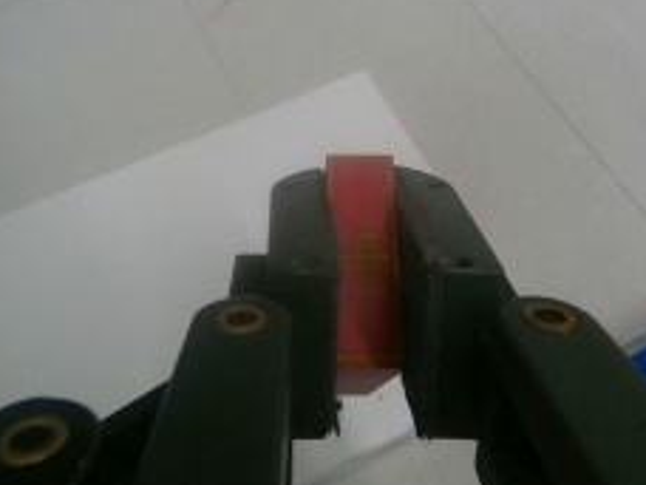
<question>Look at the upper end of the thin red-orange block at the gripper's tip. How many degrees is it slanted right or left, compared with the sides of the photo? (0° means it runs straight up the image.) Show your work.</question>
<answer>Ends: upper (361, 156); lower (372, 393)
Result: 3 degrees left</answer>
